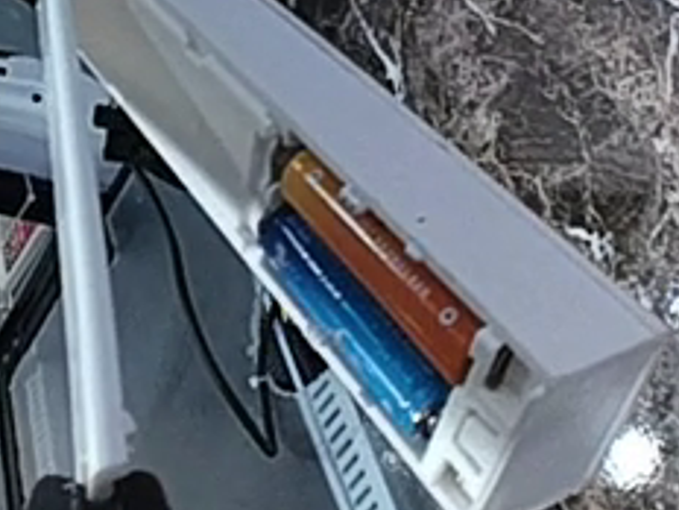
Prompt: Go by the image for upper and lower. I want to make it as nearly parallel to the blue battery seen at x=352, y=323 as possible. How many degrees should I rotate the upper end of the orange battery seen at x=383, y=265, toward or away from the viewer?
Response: Turn it 2° away from the viewer

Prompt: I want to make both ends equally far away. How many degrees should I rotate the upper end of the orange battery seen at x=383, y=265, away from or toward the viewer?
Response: Turn it 36° toward the viewer

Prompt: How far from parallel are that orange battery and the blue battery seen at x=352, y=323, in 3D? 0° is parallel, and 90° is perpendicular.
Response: 3°

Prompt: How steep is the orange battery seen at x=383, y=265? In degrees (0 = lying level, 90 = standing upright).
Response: 10°

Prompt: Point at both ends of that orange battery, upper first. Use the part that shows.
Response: x=286, y=166 and x=480, y=365

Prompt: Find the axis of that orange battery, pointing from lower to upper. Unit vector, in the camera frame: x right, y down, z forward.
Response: x=-0.54, y=-0.58, z=0.61

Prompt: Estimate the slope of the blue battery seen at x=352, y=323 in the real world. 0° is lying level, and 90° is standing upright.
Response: 7°

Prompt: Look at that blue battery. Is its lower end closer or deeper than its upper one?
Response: Closer

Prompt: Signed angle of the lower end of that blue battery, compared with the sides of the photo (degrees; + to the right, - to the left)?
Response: 39

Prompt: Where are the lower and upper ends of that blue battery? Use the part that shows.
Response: x=435, y=427 and x=268, y=219

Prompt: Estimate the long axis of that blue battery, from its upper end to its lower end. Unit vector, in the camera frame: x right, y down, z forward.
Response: x=0.51, y=0.59, z=-0.63

